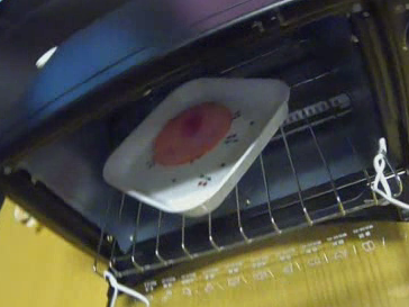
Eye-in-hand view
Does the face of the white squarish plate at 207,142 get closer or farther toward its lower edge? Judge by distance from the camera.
Closer

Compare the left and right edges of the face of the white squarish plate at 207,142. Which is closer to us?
Right

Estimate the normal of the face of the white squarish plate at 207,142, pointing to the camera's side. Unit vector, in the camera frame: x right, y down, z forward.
x=-0.48, y=-0.61, z=-0.63

